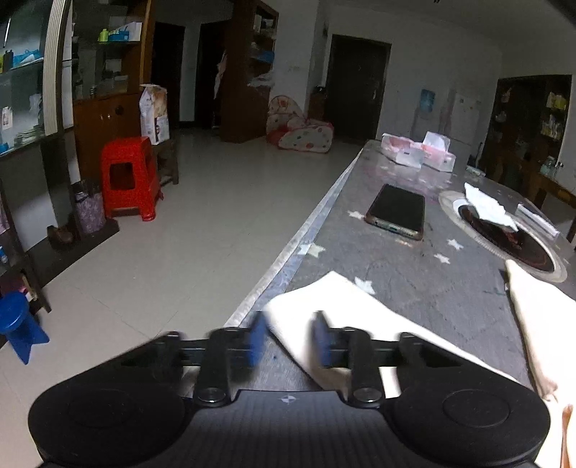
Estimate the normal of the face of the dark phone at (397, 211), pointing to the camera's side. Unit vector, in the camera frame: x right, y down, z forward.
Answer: [0.10, -0.85, -0.52]
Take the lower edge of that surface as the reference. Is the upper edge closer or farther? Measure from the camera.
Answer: Farther
